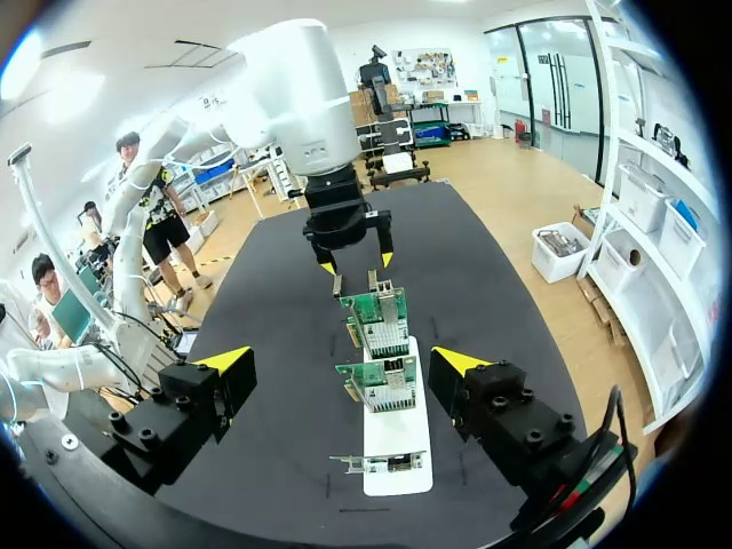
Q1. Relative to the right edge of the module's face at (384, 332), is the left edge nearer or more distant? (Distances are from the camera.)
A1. Nearer

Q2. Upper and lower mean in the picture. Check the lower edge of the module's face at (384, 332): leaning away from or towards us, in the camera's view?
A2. Away

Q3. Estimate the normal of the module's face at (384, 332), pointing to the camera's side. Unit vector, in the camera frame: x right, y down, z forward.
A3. x=0.07, y=0.62, z=-0.78

